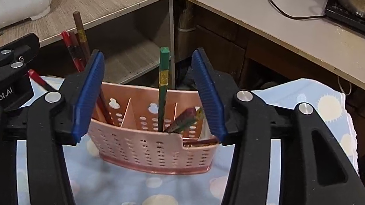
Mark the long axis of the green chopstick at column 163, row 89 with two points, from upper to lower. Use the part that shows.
column 165, row 47 and column 159, row 131
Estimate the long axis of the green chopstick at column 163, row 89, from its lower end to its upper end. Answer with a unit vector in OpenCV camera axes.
x=0.10, y=-0.61, z=-0.79
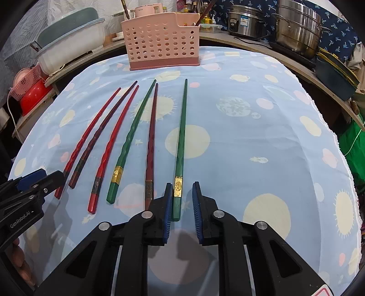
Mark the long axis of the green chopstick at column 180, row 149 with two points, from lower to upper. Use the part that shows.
column 175, row 221 and column 186, row 78
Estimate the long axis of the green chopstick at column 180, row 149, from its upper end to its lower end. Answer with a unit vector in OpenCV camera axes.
x=-0.05, y=0.79, z=-0.62
